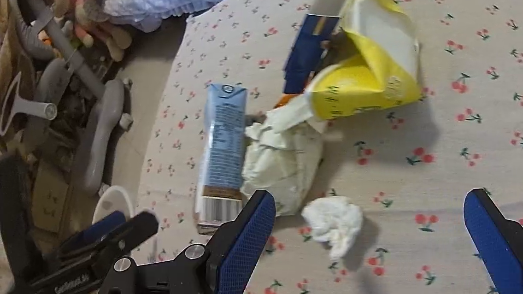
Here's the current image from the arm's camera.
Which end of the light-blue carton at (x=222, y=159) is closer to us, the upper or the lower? the lower end
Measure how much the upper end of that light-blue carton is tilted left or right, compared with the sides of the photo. 4° right
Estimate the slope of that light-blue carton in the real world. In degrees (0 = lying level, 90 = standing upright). 0°
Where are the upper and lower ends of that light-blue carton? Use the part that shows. (x=231, y=84) and (x=219, y=235)
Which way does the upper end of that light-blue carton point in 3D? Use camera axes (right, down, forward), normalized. x=0.03, y=-0.91, z=0.41
